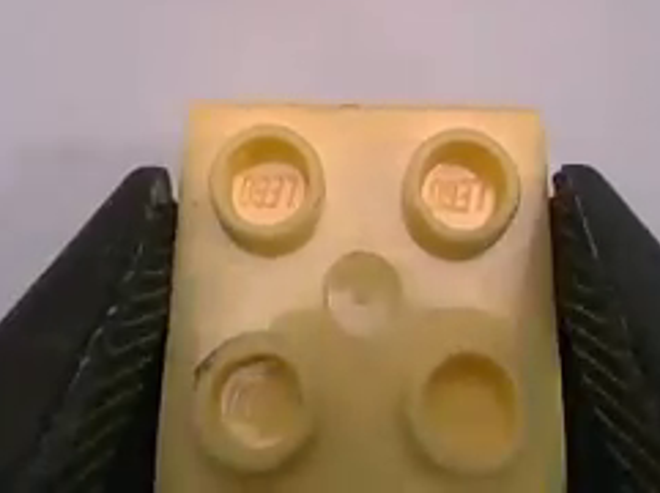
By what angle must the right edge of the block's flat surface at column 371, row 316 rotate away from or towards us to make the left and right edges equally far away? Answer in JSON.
{"turn": "towards", "degrees": 2}
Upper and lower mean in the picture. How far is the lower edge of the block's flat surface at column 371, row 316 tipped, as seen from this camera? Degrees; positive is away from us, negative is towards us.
-7
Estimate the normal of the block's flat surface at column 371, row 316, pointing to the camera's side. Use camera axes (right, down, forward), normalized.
(0.00, -0.18, -0.98)
